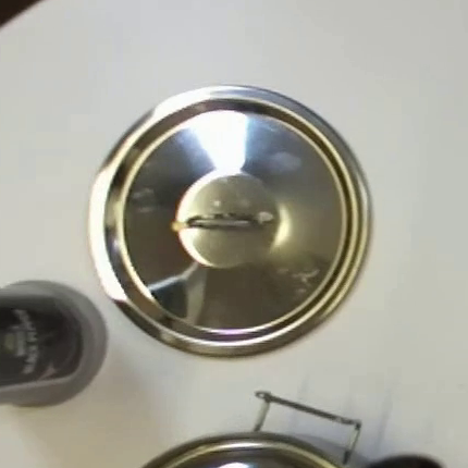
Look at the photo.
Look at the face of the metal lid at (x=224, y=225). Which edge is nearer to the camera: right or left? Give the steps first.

Normal (right, down, forward): [-0.45, -0.10, -0.89]
Result: Right

